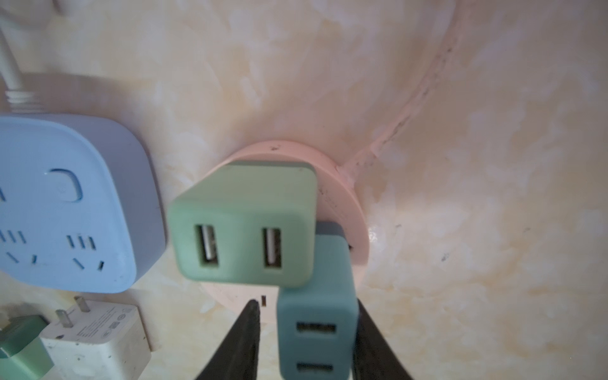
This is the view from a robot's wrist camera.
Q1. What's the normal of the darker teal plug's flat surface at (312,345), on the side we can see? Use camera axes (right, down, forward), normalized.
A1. (-0.05, 0.35, -0.94)

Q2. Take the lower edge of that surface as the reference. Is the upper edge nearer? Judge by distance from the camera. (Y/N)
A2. Y

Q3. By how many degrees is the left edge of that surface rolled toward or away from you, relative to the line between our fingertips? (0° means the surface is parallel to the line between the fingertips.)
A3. 4° away

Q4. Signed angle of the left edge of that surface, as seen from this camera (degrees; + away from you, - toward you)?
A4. 2

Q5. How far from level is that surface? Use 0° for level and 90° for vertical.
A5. 1°

